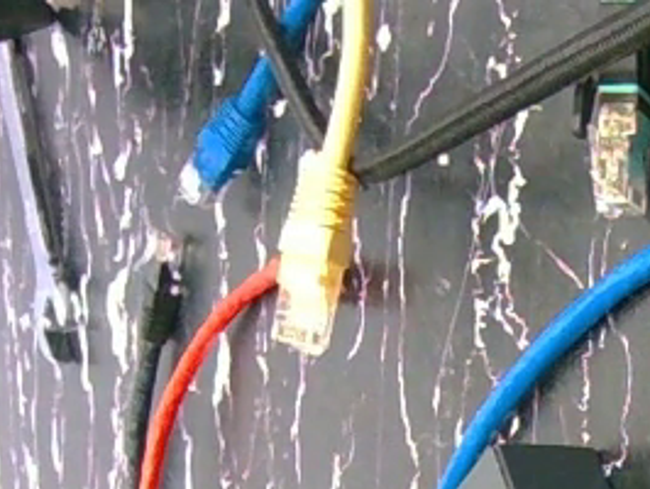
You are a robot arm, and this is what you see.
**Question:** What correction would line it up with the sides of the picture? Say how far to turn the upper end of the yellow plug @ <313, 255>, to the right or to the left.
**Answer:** Turn it 7 degrees to the left.

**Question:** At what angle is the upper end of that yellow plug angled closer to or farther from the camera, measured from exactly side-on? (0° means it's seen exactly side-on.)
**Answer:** 3 degrees closer to the camera.

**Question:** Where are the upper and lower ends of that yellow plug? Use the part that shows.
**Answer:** <326, 155> and <300, 352>

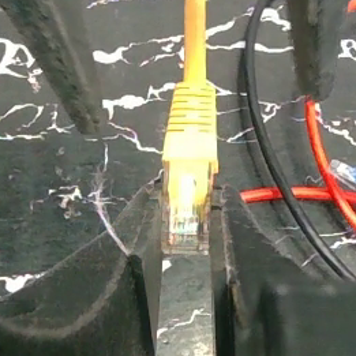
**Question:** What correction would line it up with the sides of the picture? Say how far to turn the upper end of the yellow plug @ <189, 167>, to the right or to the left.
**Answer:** Turn it 4 degrees to the left.

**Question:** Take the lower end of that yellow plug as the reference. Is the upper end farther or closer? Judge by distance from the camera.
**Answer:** Farther.

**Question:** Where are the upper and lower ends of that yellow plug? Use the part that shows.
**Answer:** <195, 81> and <182, 253>

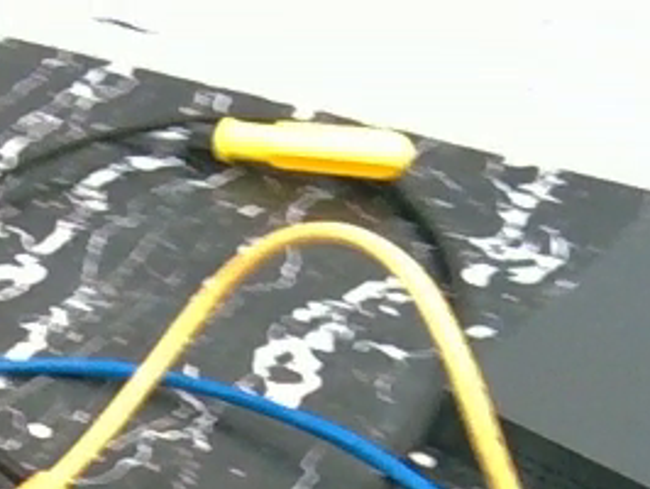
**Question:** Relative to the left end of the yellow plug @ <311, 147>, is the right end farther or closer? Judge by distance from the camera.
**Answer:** Closer.

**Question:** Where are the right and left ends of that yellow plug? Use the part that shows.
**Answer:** <414, 159> and <212, 137>

